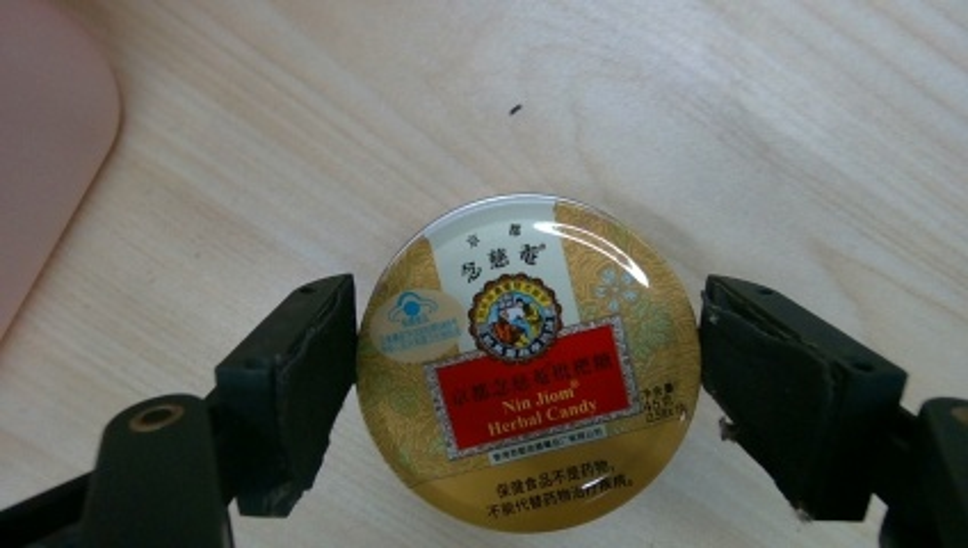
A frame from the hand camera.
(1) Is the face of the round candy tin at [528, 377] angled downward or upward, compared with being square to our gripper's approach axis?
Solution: Up.
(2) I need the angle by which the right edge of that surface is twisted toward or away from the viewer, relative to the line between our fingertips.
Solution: 0 deg.
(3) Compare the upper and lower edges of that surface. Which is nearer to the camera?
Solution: Upper.
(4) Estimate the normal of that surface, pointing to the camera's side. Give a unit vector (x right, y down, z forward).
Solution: (0.01, 0.11, -0.99)
